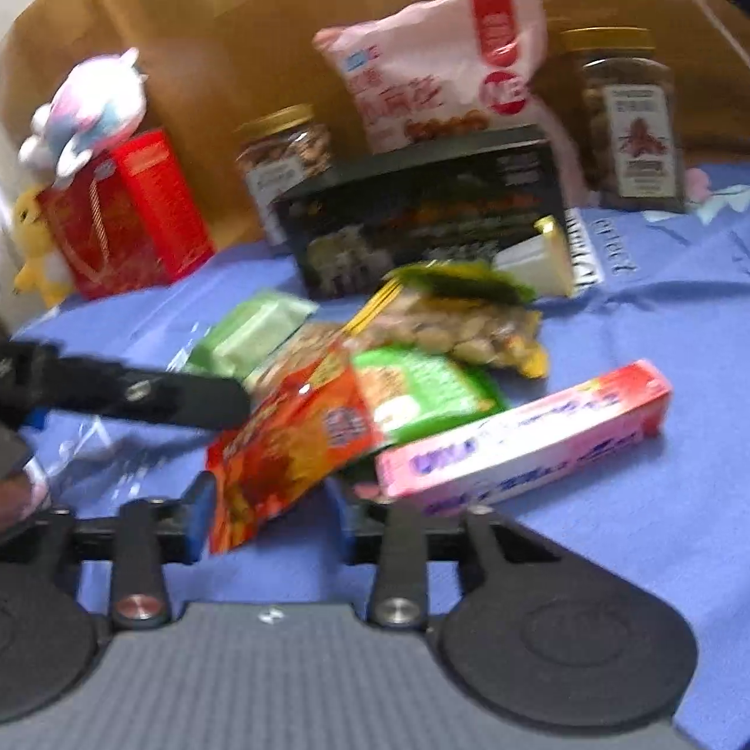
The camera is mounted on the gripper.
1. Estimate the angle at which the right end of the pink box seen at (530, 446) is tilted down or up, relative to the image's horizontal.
20 deg up.
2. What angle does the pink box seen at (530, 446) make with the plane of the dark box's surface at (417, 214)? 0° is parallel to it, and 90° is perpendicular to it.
24 deg.
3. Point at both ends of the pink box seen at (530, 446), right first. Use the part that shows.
(671, 387) and (382, 493)
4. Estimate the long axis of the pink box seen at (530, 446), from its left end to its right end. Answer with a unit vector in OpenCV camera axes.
[0.95, -0.30, -0.03]
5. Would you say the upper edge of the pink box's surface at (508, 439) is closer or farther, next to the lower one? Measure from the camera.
Farther.
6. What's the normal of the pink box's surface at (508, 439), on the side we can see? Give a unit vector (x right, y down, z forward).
[-0.26, -0.75, -0.61]
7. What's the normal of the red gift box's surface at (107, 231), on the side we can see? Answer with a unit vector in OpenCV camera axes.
[-0.21, 0.61, -0.77]
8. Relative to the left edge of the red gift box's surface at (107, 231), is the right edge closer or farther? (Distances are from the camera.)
Closer.
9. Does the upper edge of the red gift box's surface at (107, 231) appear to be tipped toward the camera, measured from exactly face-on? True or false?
True.
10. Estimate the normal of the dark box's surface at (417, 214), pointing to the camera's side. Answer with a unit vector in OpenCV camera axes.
[-0.27, 0.57, -0.77]
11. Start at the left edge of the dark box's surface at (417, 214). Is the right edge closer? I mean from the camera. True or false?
True.
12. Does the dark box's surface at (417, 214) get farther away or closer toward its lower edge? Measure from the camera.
Farther away.
